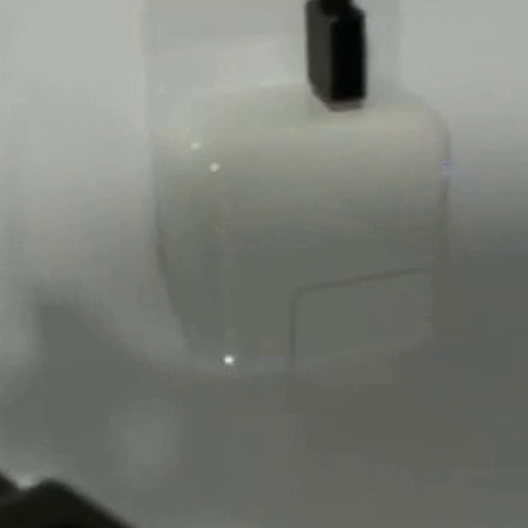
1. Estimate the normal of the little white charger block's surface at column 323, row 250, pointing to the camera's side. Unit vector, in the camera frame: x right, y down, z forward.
x=0.30, y=0.44, z=-0.85
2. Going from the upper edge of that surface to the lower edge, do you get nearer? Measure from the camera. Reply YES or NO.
NO
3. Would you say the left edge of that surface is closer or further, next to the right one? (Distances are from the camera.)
Closer
